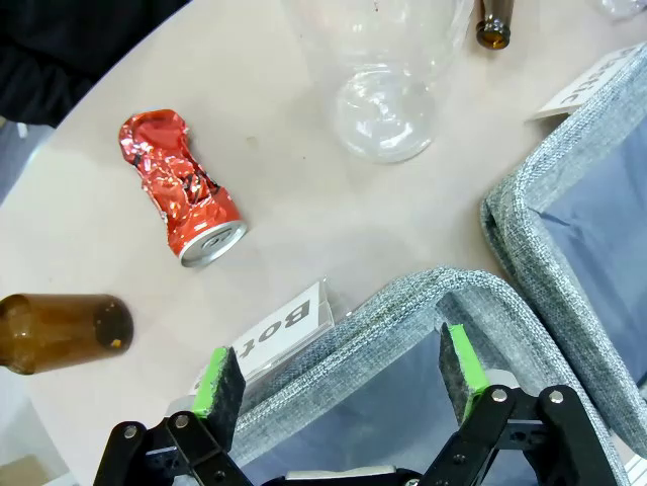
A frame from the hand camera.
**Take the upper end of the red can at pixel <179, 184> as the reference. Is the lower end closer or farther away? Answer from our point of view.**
closer

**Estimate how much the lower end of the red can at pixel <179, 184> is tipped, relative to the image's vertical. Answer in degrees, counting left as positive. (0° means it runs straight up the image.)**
-29

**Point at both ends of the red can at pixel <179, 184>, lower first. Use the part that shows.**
<221, 255> and <140, 111>

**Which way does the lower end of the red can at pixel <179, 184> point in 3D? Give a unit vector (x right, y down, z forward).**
x=0.58, y=0.77, z=-0.26

